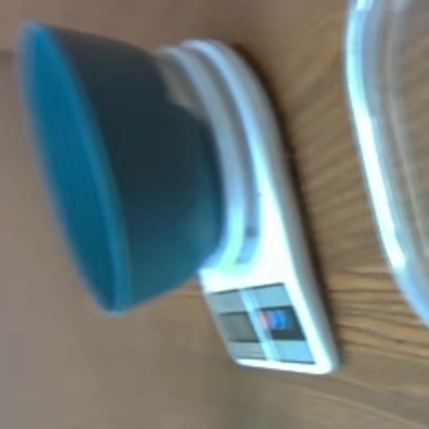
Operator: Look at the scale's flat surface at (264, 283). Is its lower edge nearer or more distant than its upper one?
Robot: more distant
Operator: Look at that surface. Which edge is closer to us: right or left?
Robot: the right edge
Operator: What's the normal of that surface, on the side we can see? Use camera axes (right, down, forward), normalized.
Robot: [-0.90, 0.27, -0.36]
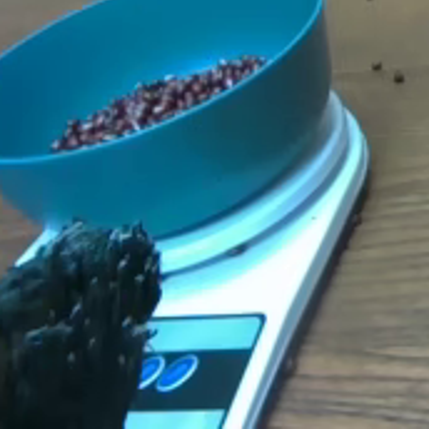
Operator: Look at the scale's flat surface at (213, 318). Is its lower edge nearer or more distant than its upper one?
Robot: nearer
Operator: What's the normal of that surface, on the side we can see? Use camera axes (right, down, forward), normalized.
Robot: [-0.37, -0.70, -0.61]
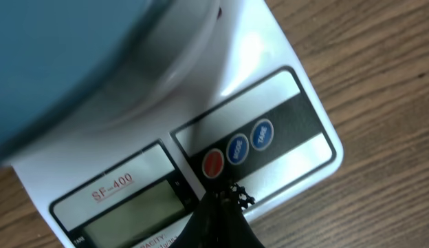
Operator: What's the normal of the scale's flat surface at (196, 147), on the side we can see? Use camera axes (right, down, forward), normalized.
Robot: [0.00, 0.09, -1.00]
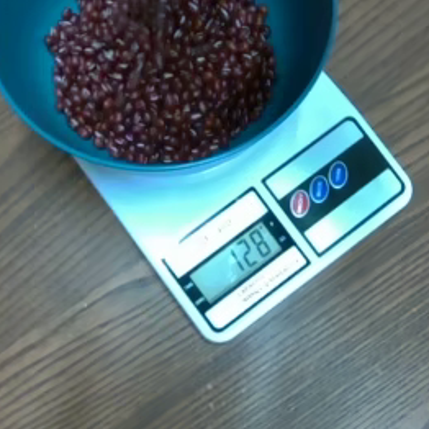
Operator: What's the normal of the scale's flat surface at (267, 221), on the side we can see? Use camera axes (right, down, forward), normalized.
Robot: [0.07, -0.12, -0.99]
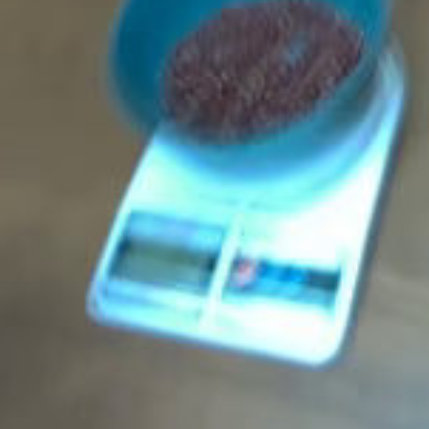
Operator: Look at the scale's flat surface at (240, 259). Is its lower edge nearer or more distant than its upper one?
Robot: nearer
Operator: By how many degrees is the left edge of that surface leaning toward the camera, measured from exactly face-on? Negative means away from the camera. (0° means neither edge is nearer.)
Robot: -20
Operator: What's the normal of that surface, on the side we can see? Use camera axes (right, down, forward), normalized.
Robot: [-0.34, -0.37, -0.86]
